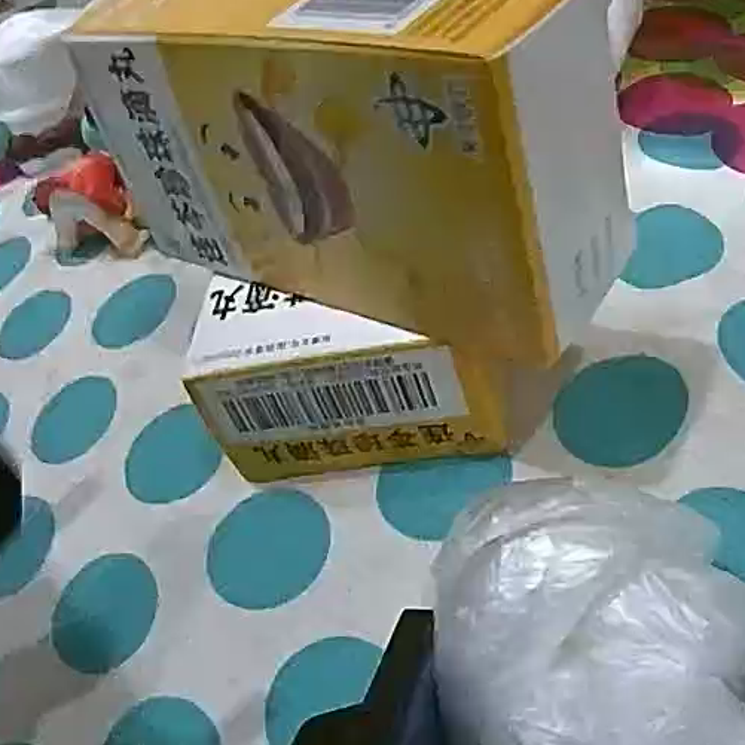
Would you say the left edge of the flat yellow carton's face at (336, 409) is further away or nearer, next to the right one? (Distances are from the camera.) Further away
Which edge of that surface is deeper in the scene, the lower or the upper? Lower
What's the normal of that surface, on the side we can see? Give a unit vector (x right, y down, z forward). x=-0.10, y=0.73, z=-0.67
